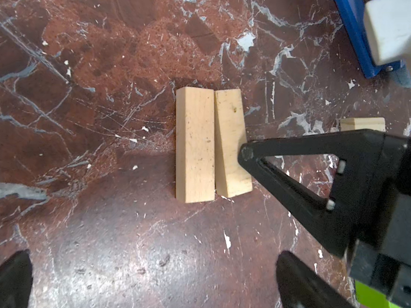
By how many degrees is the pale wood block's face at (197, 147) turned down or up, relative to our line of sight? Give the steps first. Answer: Normal (right, down, forward): [0.58, 0.03, -0.81]
Result: 1° down.
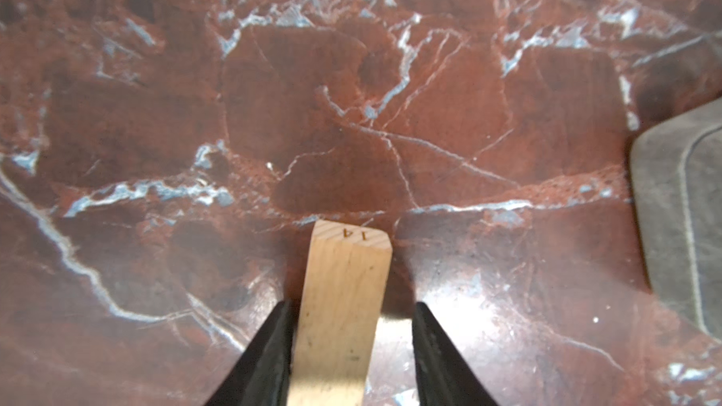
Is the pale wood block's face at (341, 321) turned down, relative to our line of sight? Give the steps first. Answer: Normal (right, down, forward): [0.05, 0.27, -0.96]
Result: Yes.
